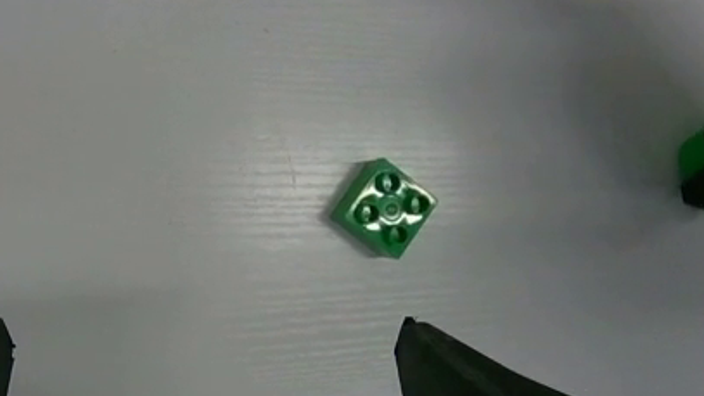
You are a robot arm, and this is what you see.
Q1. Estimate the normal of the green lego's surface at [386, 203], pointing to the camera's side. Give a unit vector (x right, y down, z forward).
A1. [0.27, -0.04, -0.96]

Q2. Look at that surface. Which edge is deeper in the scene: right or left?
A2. right

